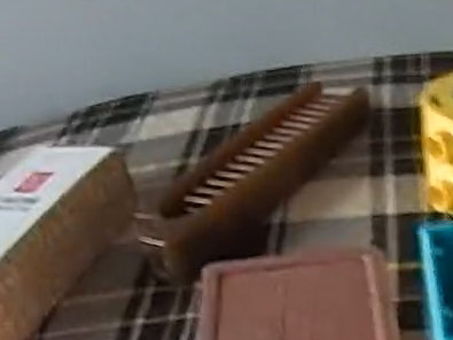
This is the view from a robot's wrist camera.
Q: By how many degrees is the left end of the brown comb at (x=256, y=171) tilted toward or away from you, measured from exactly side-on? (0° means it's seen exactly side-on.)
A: Toward by 40°.
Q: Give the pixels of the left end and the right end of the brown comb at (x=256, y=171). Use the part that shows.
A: (x=156, y=265) and (x=360, y=84)
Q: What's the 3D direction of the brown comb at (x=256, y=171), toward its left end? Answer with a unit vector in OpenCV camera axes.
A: x=-0.61, y=0.53, z=-0.59
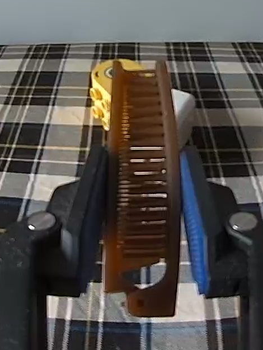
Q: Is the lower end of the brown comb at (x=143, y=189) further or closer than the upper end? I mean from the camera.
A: Closer.
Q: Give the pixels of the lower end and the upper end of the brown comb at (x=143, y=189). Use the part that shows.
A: (x=137, y=316) and (x=148, y=60)
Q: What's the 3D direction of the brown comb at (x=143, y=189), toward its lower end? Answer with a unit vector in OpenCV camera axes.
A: x=-0.06, y=0.94, z=-0.33
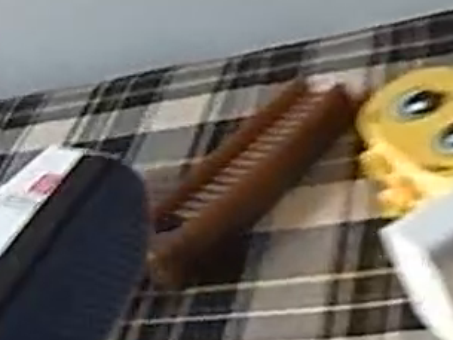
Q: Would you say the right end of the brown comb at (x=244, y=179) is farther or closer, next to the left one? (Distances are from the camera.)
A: Farther.
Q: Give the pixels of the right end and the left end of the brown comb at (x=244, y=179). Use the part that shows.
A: (x=342, y=83) and (x=147, y=274)
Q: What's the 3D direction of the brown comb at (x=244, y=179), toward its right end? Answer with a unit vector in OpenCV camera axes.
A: x=0.65, y=-0.61, z=0.45
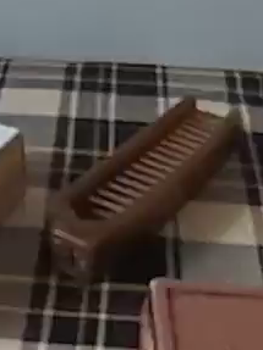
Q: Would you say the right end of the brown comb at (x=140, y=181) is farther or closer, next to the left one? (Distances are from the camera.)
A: Farther.
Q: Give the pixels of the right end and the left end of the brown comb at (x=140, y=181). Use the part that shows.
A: (x=229, y=108) and (x=51, y=255)
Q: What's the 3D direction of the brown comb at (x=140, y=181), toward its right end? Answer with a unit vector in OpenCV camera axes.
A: x=0.54, y=-0.43, z=0.73
